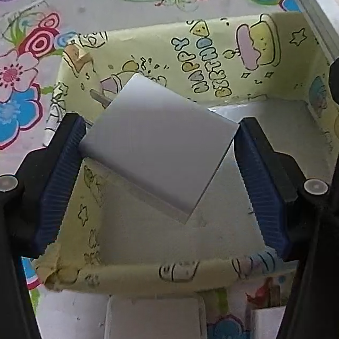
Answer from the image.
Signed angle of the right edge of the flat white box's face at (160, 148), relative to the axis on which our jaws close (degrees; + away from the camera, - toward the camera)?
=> -1
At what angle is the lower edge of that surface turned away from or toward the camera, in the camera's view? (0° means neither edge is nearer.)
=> toward by 21 deg
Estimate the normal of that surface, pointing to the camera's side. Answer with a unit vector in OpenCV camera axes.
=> x=0.04, y=-0.30, z=-0.95
